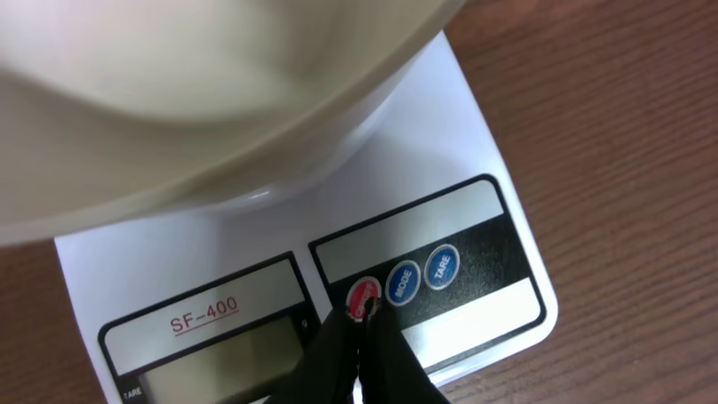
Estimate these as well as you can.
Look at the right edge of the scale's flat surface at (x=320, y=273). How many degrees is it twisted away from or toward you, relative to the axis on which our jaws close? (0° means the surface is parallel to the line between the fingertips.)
Away from me by 3°.
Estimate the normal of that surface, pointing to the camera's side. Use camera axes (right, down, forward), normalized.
(0.05, -0.05, -1.00)
